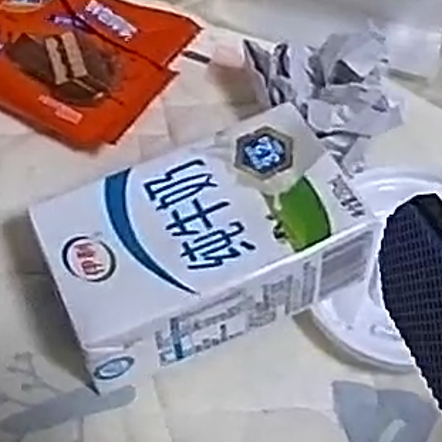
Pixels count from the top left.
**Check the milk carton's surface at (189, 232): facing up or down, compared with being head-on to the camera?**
up

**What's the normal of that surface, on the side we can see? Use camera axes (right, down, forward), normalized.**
x=-0.04, y=-0.56, z=-0.83

